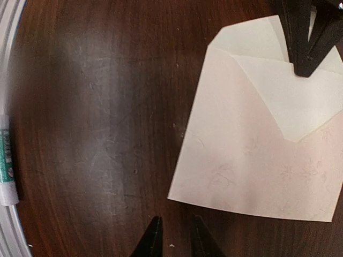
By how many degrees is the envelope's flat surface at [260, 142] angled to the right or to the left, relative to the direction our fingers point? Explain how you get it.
Normal (right, down, forward): (-0.05, 0.02, -1.00)
Fingers: (0.02, -0.41, 0.91)
Result: 1° left
